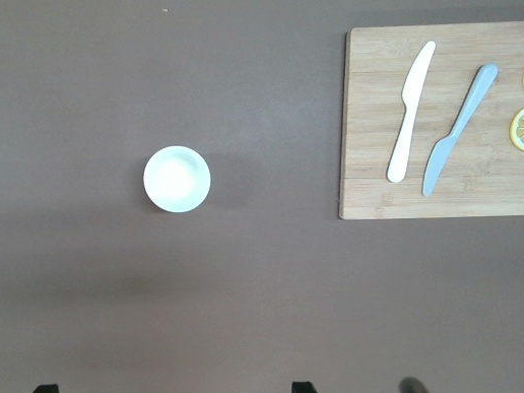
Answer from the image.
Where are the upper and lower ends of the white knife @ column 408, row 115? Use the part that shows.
column 424, row 41 and column 395, row 182
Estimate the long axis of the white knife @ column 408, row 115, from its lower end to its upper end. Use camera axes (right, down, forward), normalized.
x=0.13, y=-0.99, z=-0.07
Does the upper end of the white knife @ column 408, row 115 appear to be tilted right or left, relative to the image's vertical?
Right.
